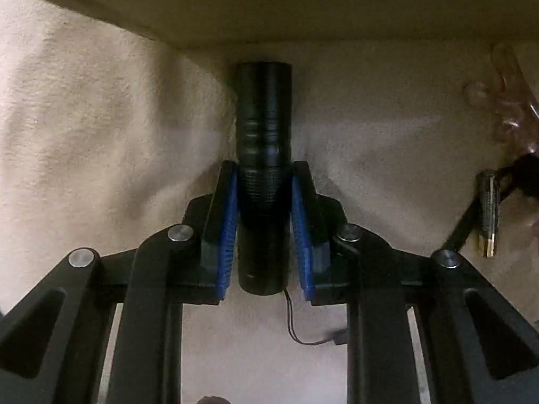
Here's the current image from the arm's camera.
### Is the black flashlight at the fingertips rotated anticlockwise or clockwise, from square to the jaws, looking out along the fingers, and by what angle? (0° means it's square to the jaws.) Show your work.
Ends: upper (265, 62); lower (262, 295)
Axis, lower to upper (right, down, forward): [0.01, -0.94, -0.33]
Fingers: [-0.03, -0.59, 0.81]
Result: 0°

